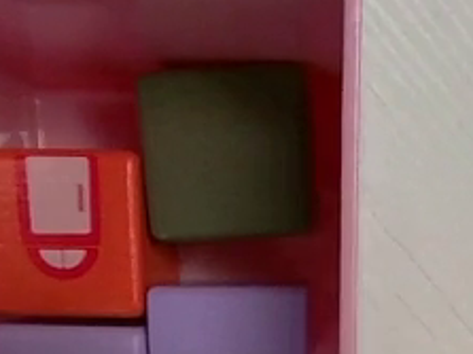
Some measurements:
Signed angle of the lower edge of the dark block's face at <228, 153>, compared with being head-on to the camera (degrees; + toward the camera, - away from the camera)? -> 3
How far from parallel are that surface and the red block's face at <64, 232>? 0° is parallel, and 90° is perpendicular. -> 5 degrees
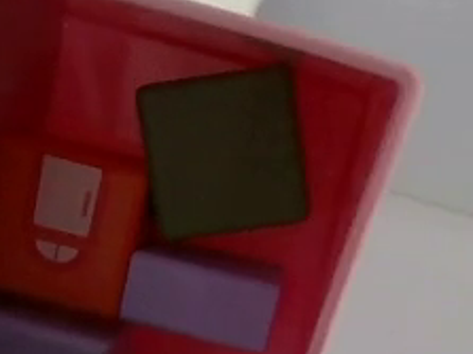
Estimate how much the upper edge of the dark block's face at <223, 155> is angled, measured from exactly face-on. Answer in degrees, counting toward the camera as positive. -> 9
